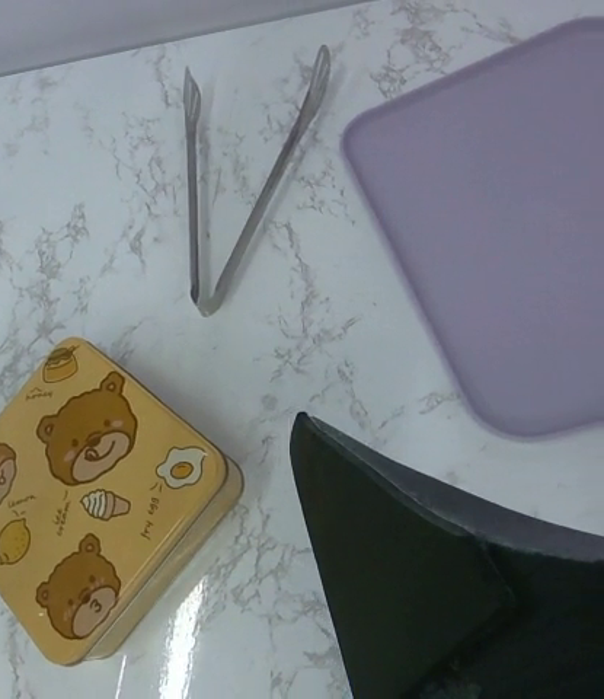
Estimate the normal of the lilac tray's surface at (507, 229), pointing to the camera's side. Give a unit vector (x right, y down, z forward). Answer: x=-0.16, y=-0.38, z=-0.91
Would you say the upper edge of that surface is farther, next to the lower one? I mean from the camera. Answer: Yes
